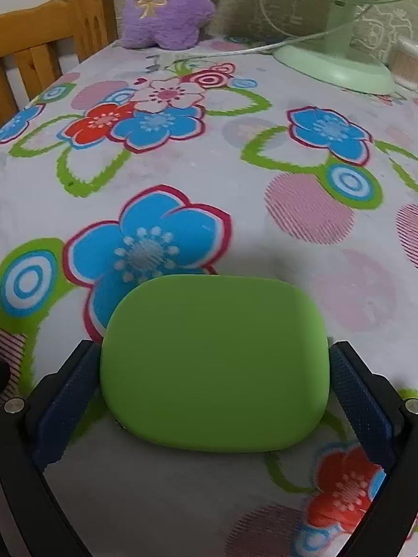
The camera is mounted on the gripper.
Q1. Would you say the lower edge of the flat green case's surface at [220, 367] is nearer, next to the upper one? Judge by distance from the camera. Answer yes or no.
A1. yes

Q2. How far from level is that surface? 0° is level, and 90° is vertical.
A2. 1 deg

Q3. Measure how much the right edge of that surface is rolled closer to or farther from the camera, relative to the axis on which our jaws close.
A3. 0 deg

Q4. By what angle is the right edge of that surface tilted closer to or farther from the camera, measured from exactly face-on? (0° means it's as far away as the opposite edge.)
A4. 2 deg farther from the camera

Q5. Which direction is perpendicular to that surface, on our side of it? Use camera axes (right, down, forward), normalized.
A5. (-0.01, -0.49, -0.87)

